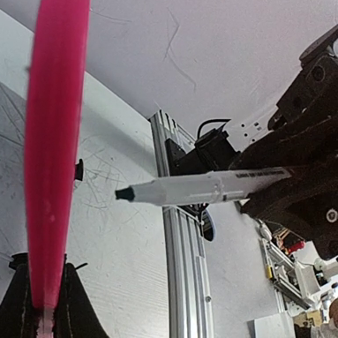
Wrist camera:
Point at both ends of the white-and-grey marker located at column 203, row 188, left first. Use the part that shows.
column 116, row 197 and column 291, row 173
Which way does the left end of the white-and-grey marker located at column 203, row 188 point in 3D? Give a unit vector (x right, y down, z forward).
x=-0.83, y=0.05, z=-0.56
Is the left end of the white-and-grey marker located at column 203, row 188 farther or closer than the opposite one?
closer
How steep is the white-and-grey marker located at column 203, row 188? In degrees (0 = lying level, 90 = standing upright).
26 degrees
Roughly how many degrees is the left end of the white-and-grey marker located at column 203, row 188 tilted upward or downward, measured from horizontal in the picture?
downward by 8 degrees
